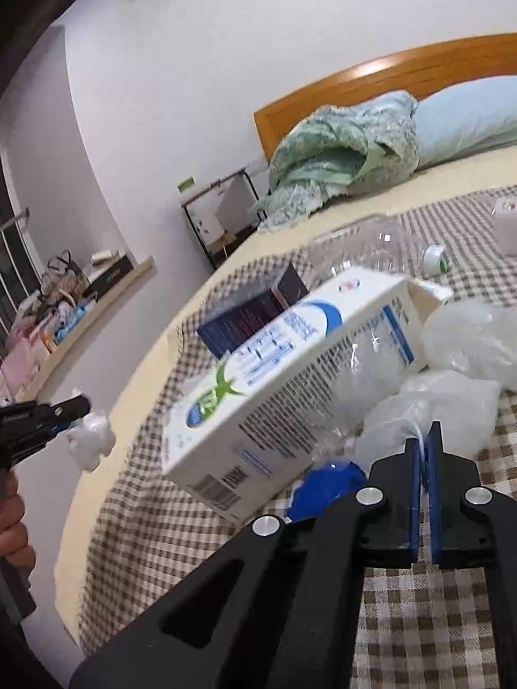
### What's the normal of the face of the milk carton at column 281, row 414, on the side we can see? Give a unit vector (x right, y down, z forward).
x=0.17, y=0.28, z=-0.94

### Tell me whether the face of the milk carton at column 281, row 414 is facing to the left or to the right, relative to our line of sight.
to the right

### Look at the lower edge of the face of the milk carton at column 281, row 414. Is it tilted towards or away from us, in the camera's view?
away from us

